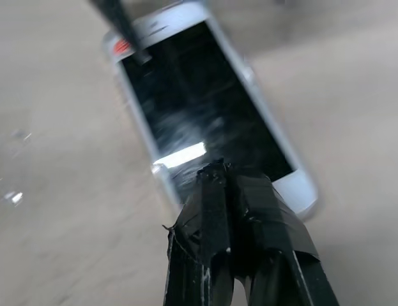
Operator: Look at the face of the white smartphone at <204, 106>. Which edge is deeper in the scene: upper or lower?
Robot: The upper edge
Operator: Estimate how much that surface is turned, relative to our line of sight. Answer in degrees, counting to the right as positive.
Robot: 1
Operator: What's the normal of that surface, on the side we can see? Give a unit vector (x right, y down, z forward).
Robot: x=0.00, y=-0.27, z=-0.96
